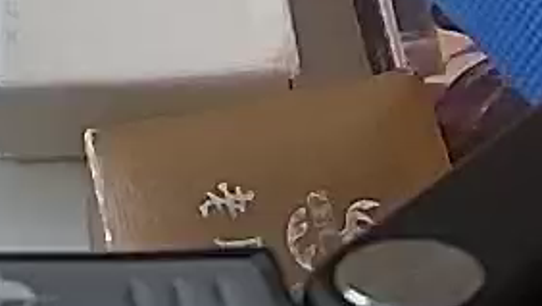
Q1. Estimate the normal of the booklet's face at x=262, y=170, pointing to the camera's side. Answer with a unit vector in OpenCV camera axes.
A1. x=0.07, y=-0.39, z=-0.92

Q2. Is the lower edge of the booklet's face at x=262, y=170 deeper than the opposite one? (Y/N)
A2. N

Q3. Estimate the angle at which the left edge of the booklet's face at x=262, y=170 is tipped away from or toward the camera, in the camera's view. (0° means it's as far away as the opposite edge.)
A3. toward the camera by 4 degrees

